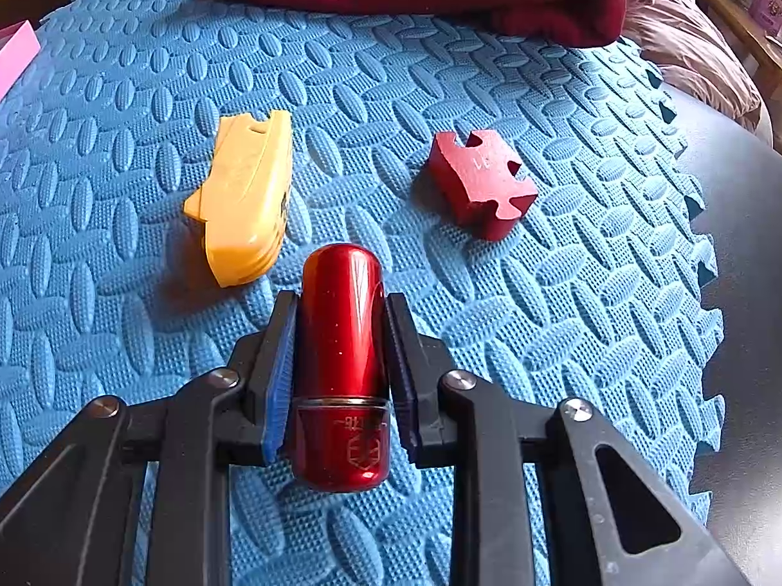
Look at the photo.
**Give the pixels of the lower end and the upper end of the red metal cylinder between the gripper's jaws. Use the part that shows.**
338,492 and 342,244

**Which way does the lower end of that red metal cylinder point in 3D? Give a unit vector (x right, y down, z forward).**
x=0.04, y=0.95, z=-0.30

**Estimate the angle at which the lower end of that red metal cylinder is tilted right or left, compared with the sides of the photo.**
Left by 1 degree.

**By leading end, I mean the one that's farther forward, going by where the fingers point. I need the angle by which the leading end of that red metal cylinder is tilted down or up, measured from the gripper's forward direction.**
Up by 44 degrees.

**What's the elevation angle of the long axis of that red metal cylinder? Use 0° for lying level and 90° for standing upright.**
5 degrees.

